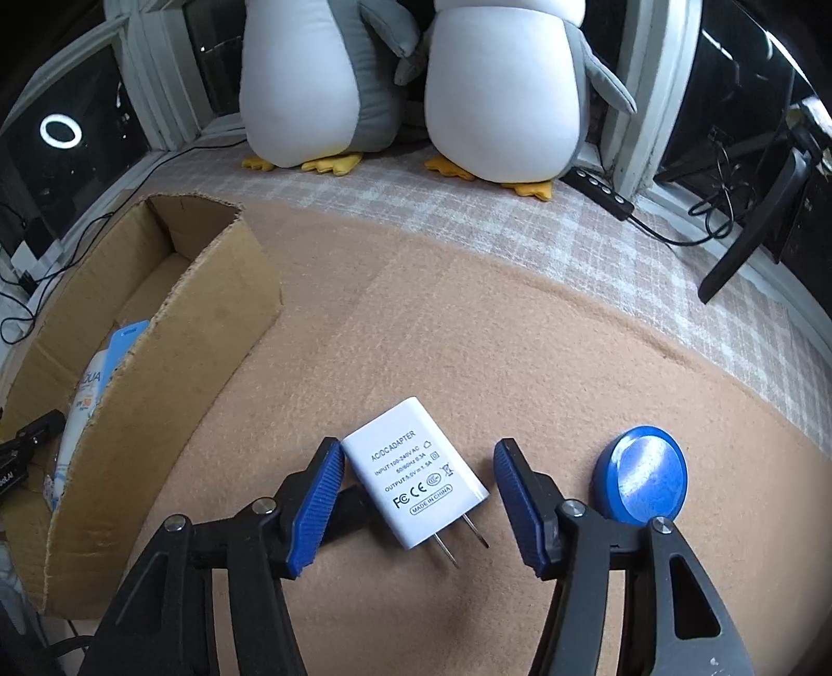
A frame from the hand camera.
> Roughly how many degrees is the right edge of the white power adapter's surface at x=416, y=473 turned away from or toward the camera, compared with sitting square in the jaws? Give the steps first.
Normal (right, down, forward): [-0.05, -0.57, -0.82]
Line between the fingertips: [1.00, 0.00, 0.00]
Result: 3° toward the camera.
